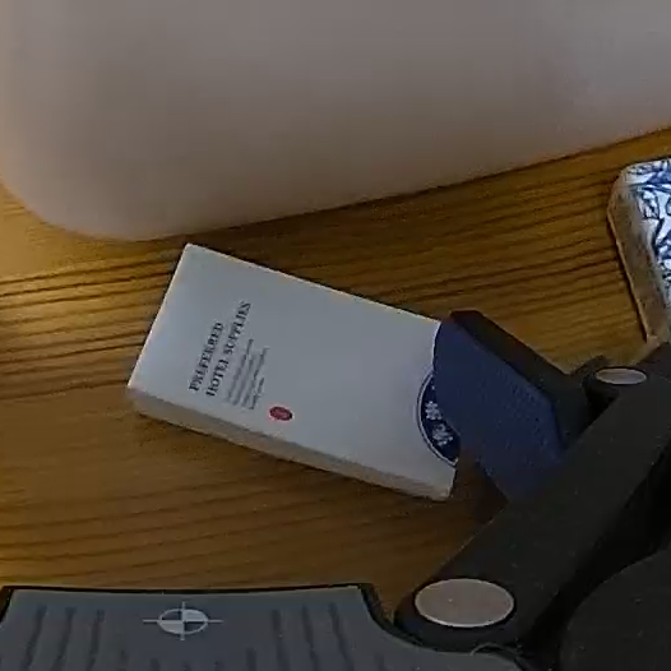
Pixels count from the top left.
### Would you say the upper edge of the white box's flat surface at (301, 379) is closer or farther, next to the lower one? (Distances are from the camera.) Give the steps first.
Normal (right, down, forward): (0.08, -0.38, -0.92)
Result: Farther

